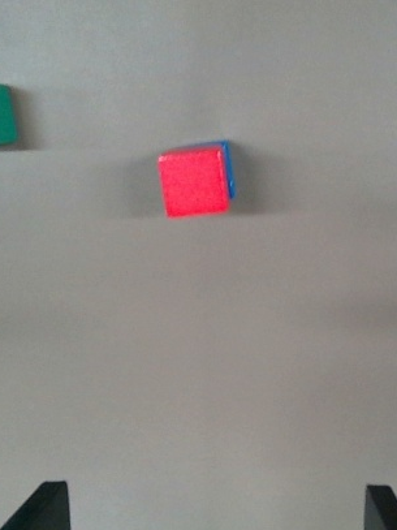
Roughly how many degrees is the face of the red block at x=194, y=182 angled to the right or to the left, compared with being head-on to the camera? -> left by 7 deg
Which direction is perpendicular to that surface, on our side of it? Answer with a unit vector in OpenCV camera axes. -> [-0.11, 0.28, -0.95]
